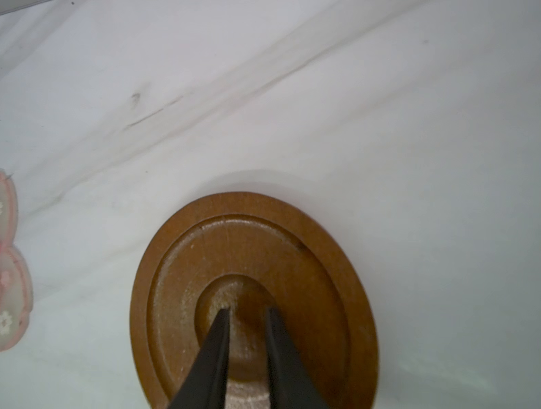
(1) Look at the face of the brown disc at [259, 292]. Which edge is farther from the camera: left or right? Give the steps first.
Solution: Normal (right, down, forward): (-0.15, -0.04, -0.99)
Result: the left edge
